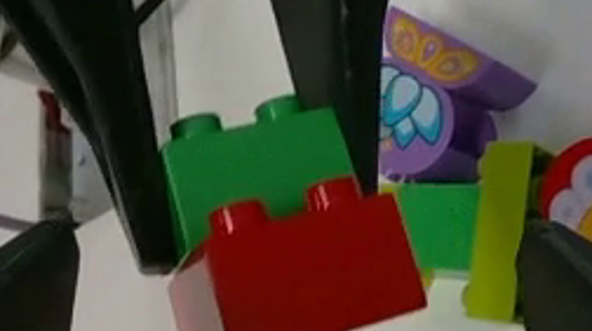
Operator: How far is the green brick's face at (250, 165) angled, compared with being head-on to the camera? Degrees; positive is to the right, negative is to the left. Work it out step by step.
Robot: Normal (right, down, forward): (0.17, -0.29, -0.94)
Result: 7
